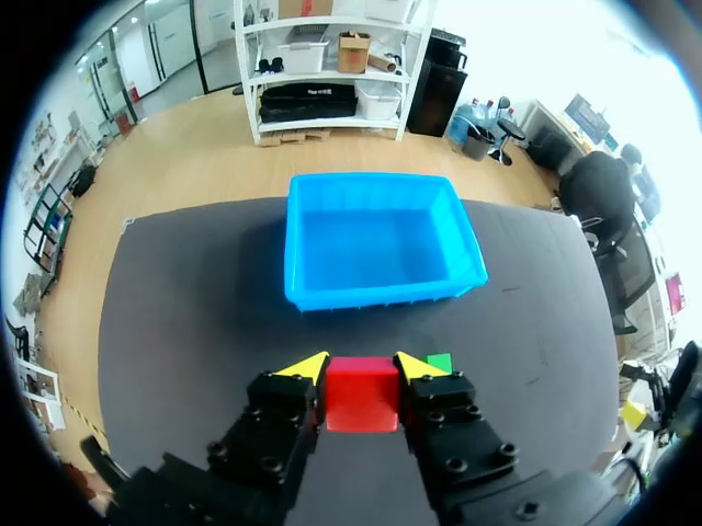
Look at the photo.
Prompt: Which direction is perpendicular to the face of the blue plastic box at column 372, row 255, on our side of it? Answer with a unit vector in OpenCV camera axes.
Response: [0.08, -0.43, -0.90]

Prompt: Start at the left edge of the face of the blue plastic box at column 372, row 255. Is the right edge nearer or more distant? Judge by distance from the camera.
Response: more distant

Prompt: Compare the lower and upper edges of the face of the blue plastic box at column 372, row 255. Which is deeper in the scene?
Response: the upper edge

